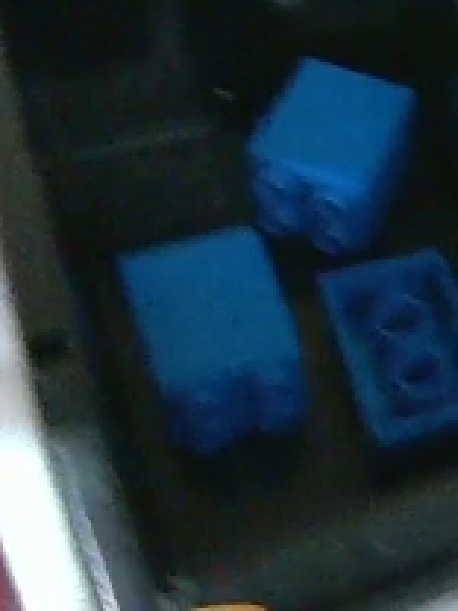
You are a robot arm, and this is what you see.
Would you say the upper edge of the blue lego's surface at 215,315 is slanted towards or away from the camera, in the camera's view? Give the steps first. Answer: Normal (right, down, forward): (-0.13, -0.55, -0.83)
Result: Away.
